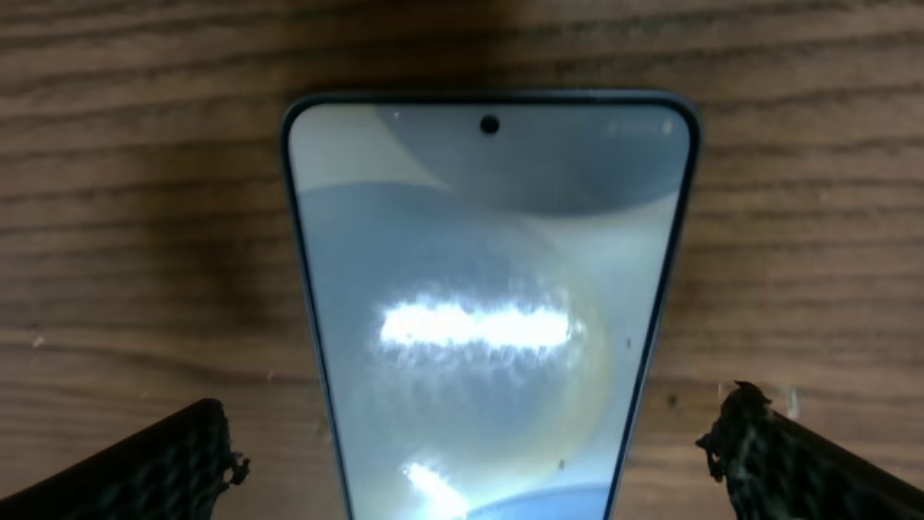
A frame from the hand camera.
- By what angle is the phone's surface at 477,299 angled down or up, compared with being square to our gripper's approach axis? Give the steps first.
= Normal (right, down, forward): (-0.03, 0.43, -0.90)
Fingers: (0.01, -0.44, 0.90)
Result: 0°
